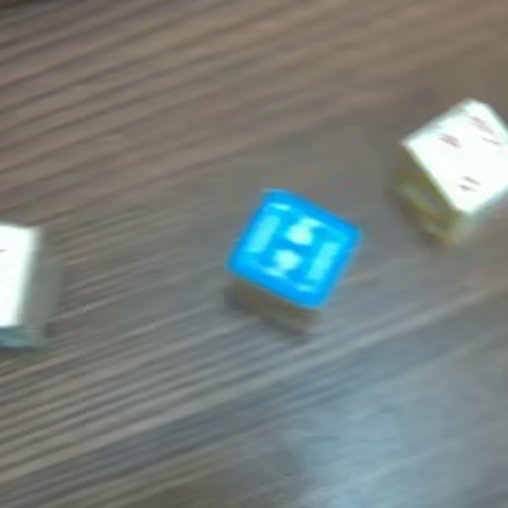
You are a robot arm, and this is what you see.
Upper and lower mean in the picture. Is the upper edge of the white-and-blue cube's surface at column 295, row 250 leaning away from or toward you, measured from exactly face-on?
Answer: away
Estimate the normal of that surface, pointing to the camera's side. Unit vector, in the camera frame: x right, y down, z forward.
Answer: (-0.09, -0.32, -0.94)
